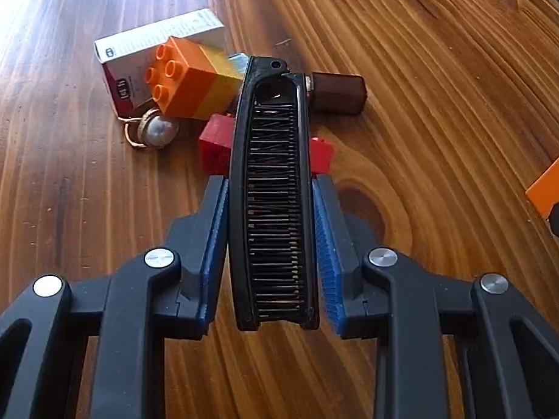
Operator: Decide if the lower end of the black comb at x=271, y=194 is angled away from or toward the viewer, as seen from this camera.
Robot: toward
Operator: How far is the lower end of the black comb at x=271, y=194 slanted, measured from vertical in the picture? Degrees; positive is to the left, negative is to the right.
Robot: 0
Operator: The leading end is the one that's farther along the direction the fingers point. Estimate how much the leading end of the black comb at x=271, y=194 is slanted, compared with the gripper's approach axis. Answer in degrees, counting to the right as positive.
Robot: 1
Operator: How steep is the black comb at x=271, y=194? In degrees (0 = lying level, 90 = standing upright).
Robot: 6°
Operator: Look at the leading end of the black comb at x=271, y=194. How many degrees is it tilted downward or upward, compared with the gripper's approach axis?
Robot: up by 36°
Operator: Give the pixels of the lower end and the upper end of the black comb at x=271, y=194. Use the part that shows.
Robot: x=271, y=330 and x=271, y=56
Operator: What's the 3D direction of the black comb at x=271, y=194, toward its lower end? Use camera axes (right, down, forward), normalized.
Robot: [0.01, 0.93, -0.36]
